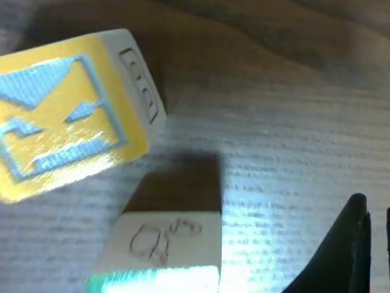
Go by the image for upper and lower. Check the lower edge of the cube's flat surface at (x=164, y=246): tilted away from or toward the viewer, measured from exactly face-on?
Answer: toward
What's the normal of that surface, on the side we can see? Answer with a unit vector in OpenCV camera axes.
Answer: (0.09, -0.94, -0.33)
